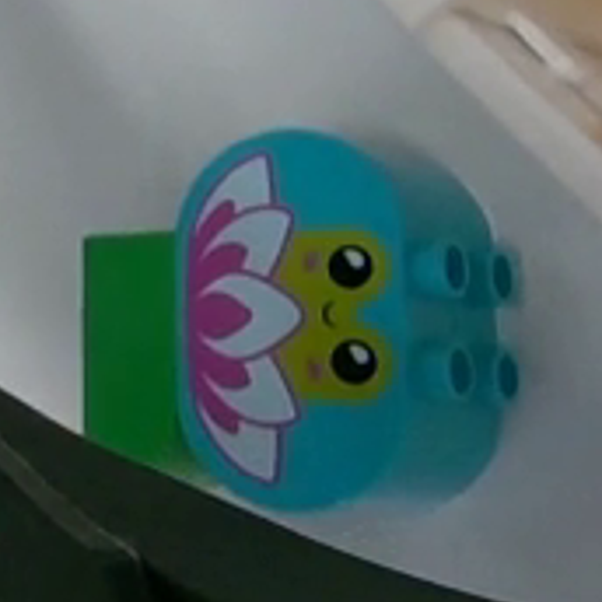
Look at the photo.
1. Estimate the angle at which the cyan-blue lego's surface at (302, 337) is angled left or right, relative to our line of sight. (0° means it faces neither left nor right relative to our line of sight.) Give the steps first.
Normal (right, down, forward): (-0.44, -0.06, -0.90)
Result: Left by 26 degrees.
